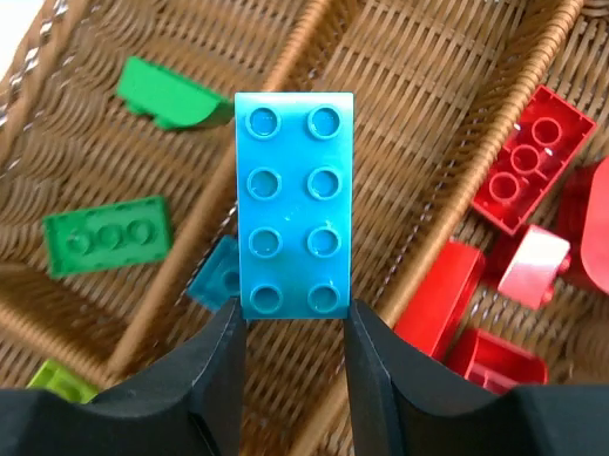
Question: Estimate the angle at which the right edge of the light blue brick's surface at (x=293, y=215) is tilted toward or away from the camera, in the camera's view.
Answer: 0 degrees

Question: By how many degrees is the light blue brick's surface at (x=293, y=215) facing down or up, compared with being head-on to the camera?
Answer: 10 degrees down

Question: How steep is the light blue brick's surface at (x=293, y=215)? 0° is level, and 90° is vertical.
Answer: 15 degrees

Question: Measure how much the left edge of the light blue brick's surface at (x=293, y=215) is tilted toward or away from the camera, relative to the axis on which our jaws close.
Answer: 1 degree toward

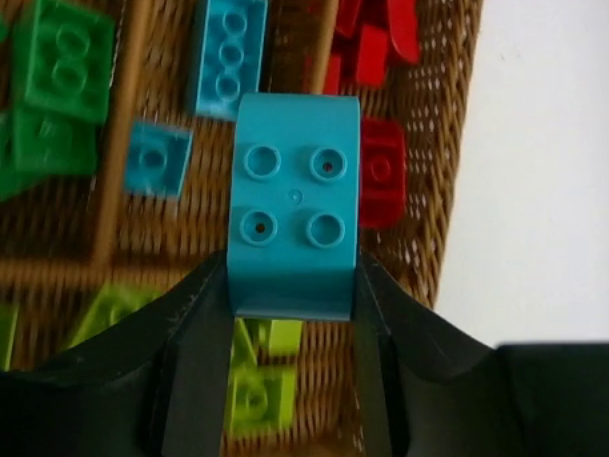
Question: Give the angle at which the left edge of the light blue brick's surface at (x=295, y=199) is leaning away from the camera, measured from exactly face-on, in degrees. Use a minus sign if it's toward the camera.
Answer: 4

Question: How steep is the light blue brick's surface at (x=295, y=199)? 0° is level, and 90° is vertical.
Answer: 38 degrees

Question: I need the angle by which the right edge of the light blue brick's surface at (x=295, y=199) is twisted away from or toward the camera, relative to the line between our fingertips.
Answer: 2 degrees toward

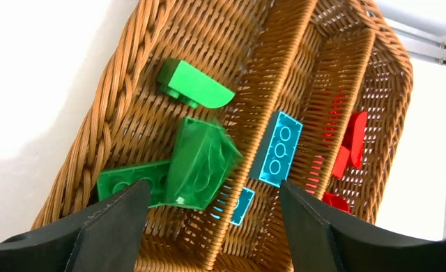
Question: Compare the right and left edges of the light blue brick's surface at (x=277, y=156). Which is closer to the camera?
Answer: left

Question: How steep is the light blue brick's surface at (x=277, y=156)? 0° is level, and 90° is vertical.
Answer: 5 degrees

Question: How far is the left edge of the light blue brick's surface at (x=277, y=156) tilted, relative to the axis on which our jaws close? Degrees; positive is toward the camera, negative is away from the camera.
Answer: 26

